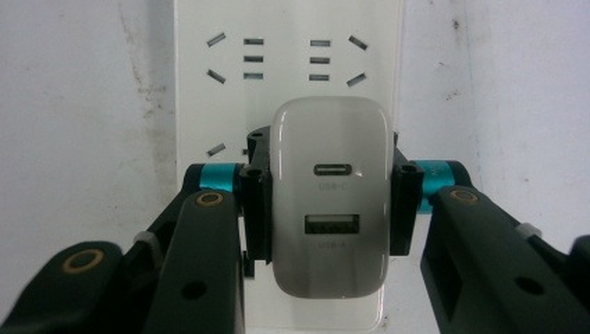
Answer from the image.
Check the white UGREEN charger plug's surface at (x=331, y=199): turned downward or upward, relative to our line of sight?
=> down
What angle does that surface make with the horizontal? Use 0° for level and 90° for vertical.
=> 2°
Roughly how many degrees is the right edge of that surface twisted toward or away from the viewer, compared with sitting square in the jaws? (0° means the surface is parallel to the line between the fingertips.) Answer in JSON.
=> {"direction": "toward", "degrees": 1}
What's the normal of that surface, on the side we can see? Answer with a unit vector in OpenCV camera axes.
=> [-0.02, 0.10, -1.00]
